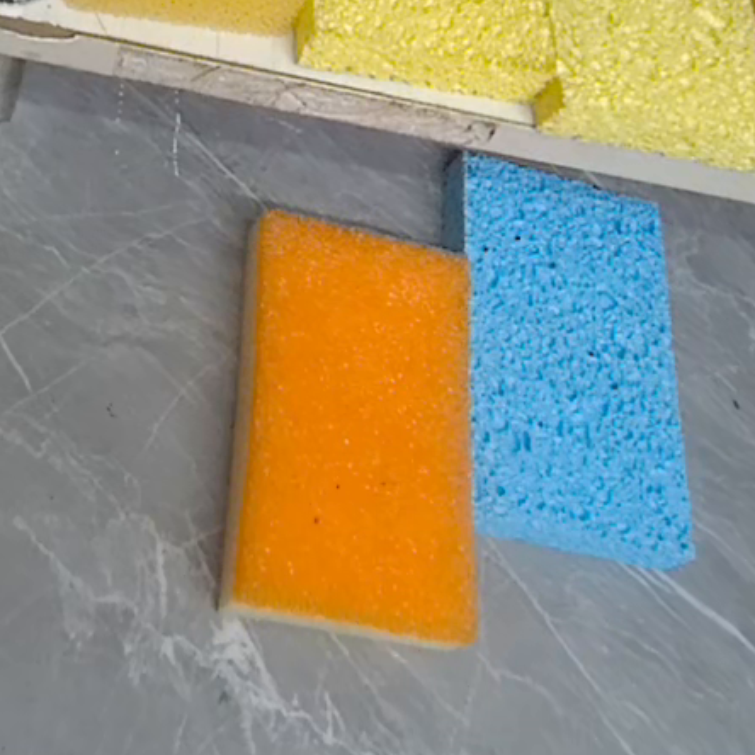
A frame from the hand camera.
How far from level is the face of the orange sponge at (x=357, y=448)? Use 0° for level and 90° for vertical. 0°
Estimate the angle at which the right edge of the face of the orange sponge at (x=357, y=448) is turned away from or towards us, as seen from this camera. 24° away from us
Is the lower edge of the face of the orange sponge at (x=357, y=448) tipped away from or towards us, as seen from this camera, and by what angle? 19° towards us
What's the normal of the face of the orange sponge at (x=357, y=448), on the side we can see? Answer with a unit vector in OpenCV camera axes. [0.40, -0.34, -0.85]
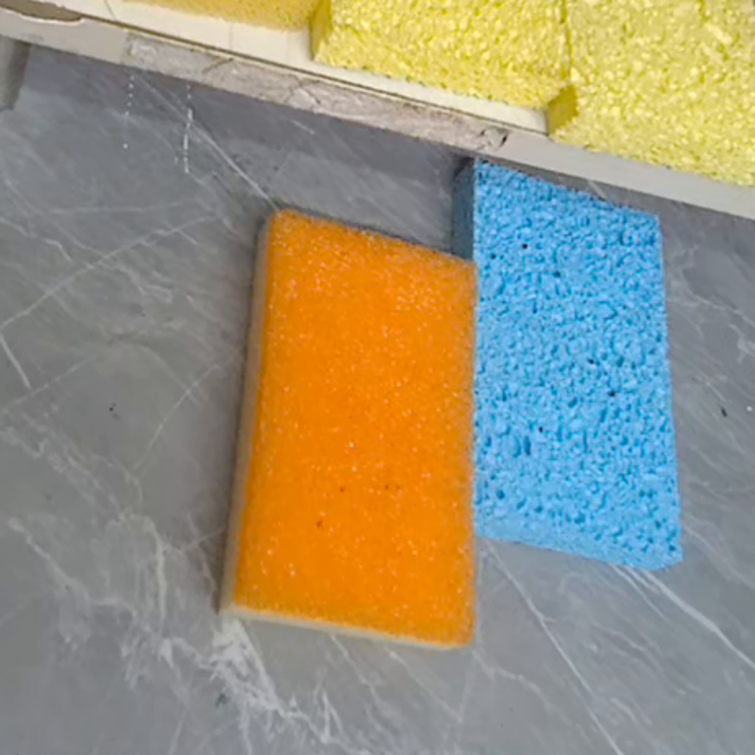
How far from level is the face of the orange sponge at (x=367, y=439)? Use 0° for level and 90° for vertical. 0°
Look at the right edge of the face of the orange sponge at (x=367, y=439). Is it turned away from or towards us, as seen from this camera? away from us
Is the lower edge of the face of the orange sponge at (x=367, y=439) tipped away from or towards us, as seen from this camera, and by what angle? 19° towards us
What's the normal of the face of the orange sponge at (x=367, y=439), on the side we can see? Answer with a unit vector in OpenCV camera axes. [0.41, -0.34, -0.85]
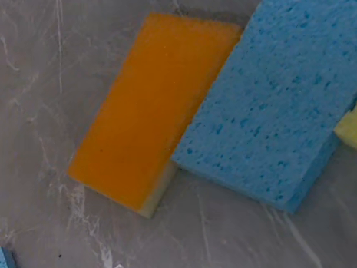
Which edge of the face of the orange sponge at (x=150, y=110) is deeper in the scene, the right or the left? the left edge
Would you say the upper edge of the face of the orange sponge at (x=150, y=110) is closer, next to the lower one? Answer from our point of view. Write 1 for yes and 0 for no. 0
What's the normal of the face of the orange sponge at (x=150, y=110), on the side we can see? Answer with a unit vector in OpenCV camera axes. [-0.43, -0.40, -0.81]
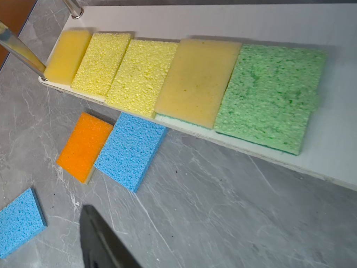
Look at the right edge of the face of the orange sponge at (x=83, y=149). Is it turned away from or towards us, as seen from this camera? towards us
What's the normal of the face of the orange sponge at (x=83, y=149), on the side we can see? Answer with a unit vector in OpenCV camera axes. [-0.12, -0.29, -0.95]
